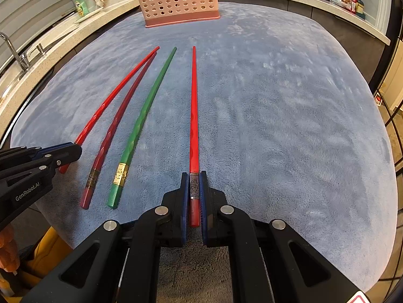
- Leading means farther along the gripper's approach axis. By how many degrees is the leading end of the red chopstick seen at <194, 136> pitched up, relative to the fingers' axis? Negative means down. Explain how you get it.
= Ends: upper <194, 46>; lower <194, 227>
Axis, lower to upper (right, down, forward): (-0.02, -0.87, 0.50)
Fingers: (-0.04, -0.34, 0.94)
Result: 40
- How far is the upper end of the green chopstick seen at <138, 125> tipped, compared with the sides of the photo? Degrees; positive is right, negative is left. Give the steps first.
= Ends: upper <176, 47>; lower <111, 207>
Result: 22
